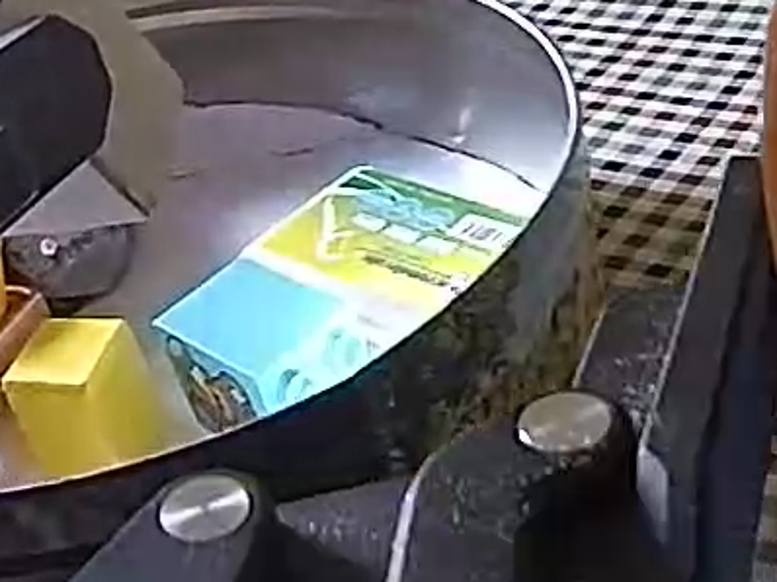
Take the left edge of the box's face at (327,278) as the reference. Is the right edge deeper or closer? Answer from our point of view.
closer

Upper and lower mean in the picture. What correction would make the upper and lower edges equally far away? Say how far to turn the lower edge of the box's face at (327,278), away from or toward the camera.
turn it 57 degrees away from the camera

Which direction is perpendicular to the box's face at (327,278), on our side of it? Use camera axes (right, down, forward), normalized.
[-0.15, -0.82, -0.55]

